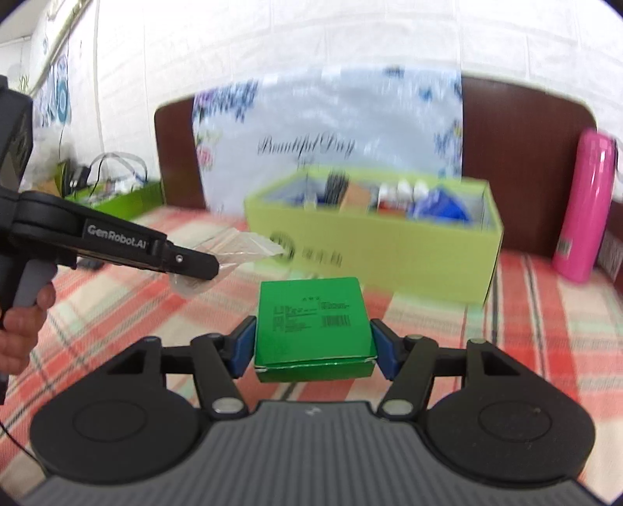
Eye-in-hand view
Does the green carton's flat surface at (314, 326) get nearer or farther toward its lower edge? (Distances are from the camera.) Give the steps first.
Normal (right, down, forward): x=-0.03, y=-0.77, z=-0.64
Result: Nearer.
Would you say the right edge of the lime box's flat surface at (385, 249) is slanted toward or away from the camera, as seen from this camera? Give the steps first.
Normal (right, down, forward): x=-0.45, y=0.50, z=-0.74
Result: Toward the camera.
